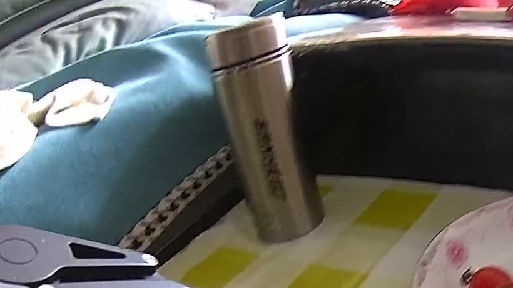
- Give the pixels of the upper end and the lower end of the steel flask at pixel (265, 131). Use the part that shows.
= (248, 20) and (290, 241)
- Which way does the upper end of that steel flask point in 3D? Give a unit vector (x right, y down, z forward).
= x=-0.24, y=-0.94, z=-0.25
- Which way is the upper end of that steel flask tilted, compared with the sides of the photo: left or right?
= left
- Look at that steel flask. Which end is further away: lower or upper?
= the lower end
